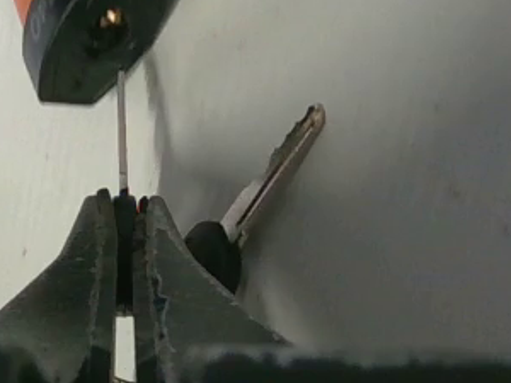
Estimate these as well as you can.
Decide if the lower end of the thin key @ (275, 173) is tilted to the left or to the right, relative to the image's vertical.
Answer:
To the left
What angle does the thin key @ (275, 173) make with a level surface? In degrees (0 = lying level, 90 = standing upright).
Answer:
6 degrees
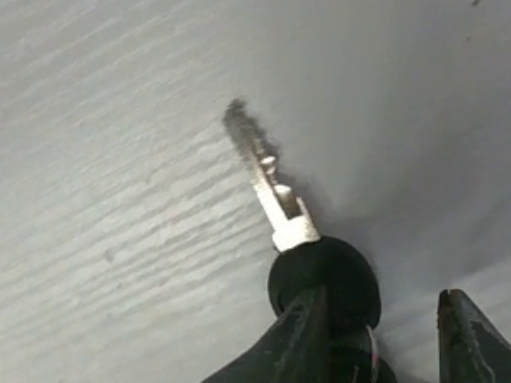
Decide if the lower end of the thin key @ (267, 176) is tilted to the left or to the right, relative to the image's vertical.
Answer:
To the right
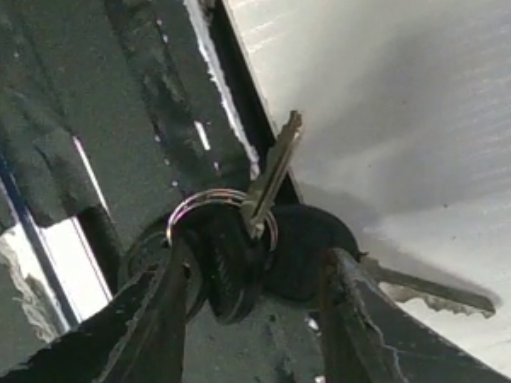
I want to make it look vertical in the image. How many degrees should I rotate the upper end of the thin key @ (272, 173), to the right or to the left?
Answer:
Turn it 25 degrees to the left
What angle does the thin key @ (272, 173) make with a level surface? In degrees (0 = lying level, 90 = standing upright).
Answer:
10 degrees
